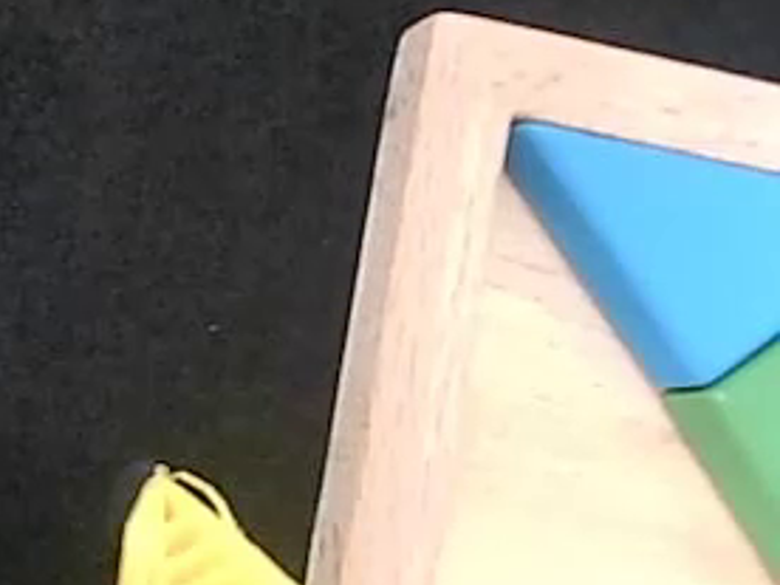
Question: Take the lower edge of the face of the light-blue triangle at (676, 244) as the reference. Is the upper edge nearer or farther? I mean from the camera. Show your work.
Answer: Normal (right, down, forward): x=0.40, y=-0.13, z=-0.91
Result: farther

